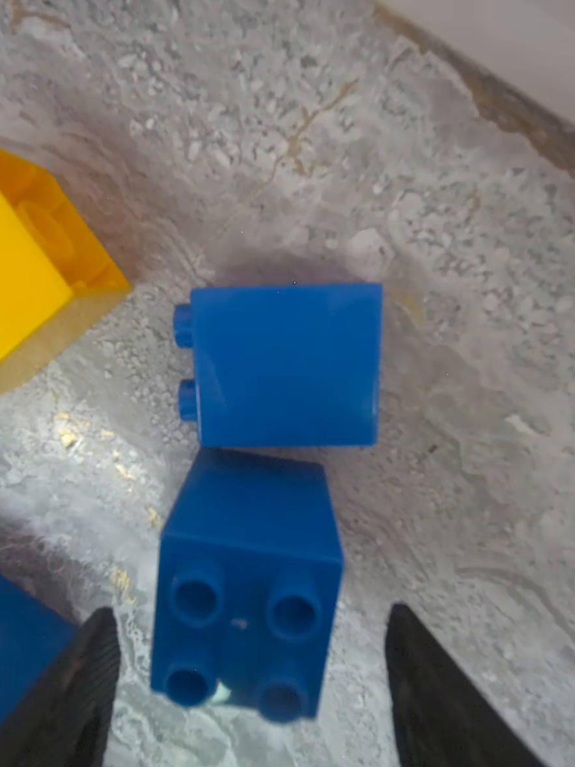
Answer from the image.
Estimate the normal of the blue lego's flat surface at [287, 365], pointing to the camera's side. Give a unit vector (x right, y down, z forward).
x=0.01, y=0.23, z=-0.97
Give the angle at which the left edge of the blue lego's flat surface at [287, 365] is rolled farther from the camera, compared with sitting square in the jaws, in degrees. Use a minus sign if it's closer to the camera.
5
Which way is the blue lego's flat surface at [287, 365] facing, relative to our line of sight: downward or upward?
Downward.
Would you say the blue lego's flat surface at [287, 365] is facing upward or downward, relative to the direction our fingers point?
Upward.
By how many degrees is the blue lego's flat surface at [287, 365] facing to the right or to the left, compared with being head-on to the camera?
1 degree to the right.
